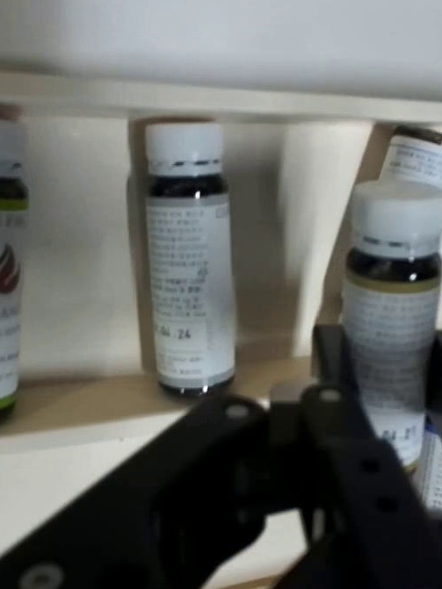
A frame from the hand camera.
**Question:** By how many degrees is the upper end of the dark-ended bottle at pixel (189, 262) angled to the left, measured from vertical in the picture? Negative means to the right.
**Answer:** 3

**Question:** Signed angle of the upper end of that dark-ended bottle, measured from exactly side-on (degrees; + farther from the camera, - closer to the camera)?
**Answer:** -11

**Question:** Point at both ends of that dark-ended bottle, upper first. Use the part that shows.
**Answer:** (182, 122) and (196, 397)

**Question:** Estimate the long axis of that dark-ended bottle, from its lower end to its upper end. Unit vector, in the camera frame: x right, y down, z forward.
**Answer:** x=-0.04, y=-0.97, z=-0.24

